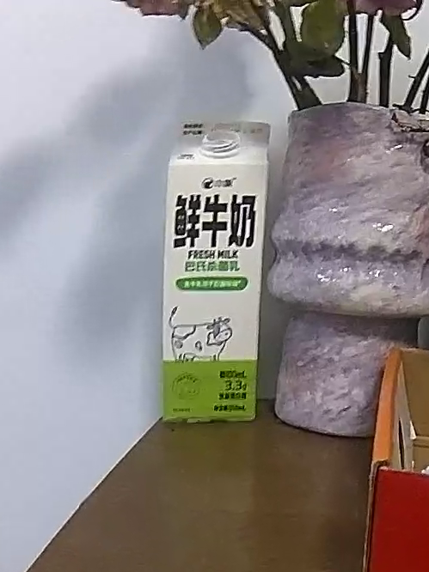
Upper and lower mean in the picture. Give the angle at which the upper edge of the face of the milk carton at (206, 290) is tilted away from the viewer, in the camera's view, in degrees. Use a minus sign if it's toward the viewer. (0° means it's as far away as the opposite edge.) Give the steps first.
Normal (right, down, forward): (-0.04, 0.11, -0.99)
Result: -6

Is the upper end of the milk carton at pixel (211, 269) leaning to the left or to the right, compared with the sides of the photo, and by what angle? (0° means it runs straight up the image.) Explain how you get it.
Ends: upper (220, 121); lower (210, 420)
Result: To the right by 2°

